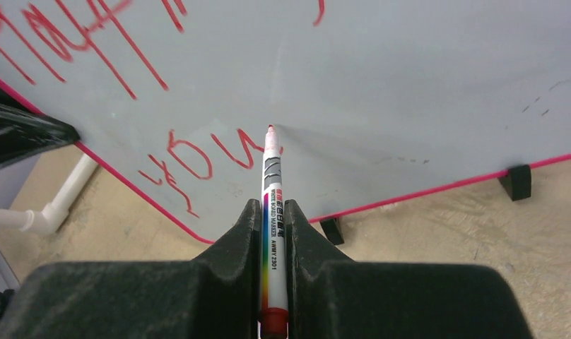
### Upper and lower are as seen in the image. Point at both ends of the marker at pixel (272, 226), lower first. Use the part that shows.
(274, 338) and (271, 125)

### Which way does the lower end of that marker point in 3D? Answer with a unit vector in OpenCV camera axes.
(0.05, 0.52, -0.86)

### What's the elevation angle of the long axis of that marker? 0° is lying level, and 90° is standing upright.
33°.

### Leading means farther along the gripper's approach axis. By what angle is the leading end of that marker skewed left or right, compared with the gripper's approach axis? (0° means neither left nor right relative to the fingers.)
Left by 1°.

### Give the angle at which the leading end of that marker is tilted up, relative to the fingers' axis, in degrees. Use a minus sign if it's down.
-15

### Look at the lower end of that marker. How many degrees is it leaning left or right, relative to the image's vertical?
Right by 1°.

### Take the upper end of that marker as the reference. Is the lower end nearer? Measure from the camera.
Yes.

